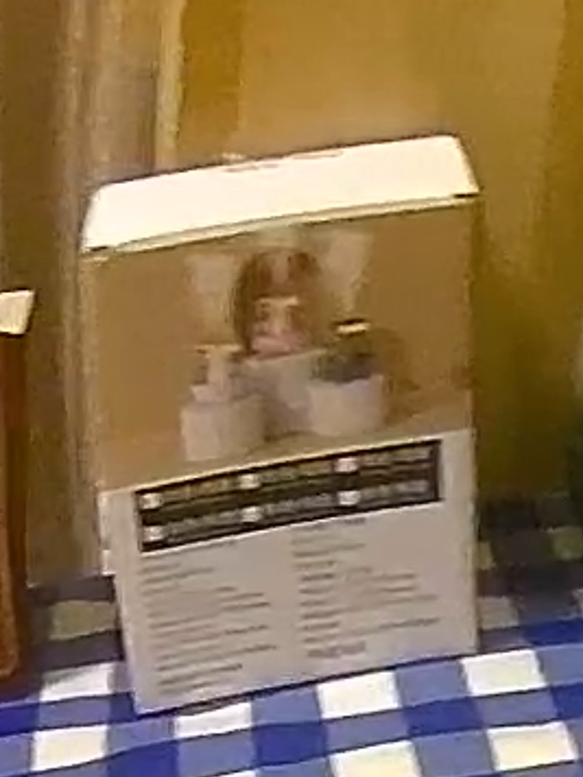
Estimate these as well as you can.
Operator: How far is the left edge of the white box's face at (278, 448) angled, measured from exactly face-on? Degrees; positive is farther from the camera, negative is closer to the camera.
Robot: -3
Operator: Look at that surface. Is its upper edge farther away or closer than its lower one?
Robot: Closer.
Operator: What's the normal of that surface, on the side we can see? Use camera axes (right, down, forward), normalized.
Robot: (0.04, 0.29, -0.96)
